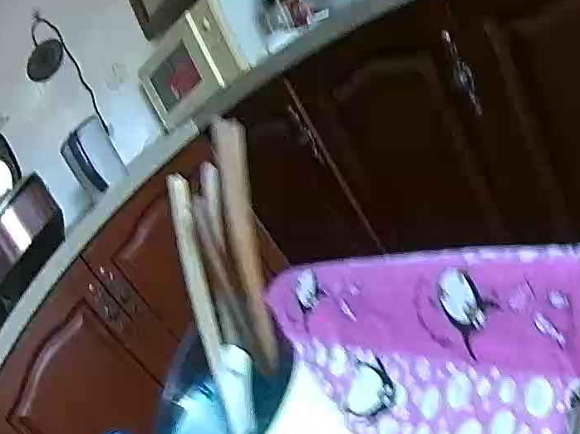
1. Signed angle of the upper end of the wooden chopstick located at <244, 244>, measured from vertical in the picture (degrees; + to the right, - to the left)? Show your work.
Ends: upper <230, 116>; lower <273, 371>
Result: -10
